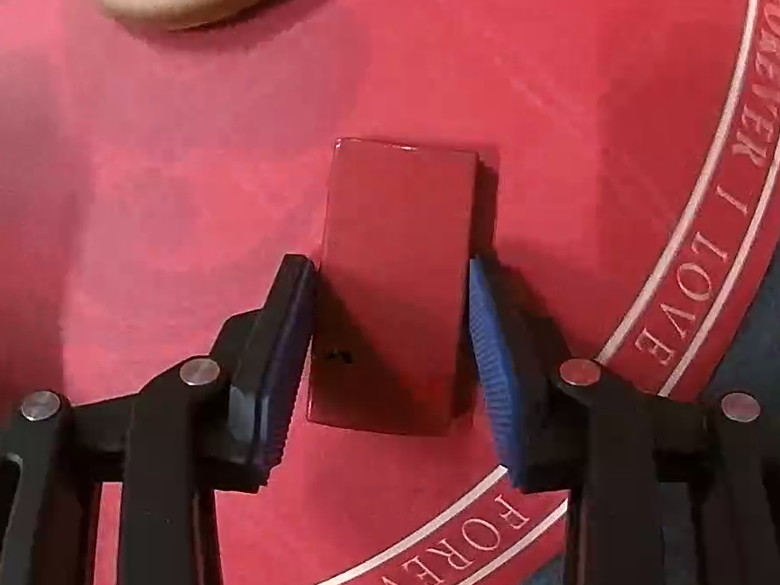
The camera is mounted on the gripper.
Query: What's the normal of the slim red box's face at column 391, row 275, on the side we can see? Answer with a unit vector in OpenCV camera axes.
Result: x=-0.01, y=0.06, z=-1.00
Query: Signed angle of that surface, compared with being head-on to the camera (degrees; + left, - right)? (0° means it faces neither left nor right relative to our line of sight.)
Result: 0
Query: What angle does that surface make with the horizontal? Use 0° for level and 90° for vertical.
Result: 1°
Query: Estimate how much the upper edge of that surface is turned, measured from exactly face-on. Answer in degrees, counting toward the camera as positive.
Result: 2
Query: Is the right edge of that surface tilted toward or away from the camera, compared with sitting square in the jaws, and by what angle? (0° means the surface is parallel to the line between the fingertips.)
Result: 0°
